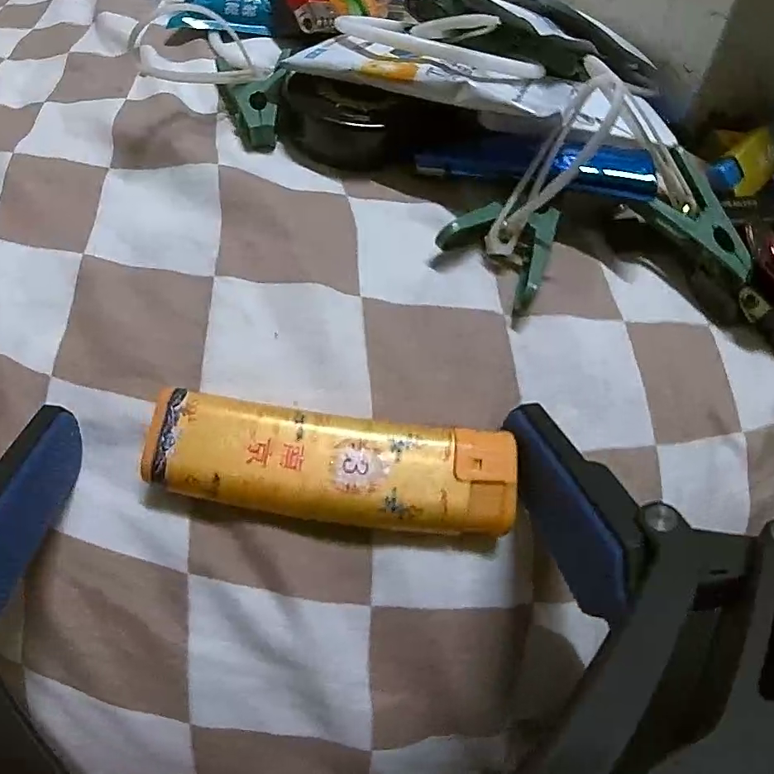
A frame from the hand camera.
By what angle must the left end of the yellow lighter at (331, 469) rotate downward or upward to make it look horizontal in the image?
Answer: Turn it 9° down.
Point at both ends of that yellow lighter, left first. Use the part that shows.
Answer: (147, 429) and (518, 491)
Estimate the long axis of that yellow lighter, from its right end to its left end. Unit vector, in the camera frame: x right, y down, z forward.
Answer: [-0.98, -0.16, -0.12]
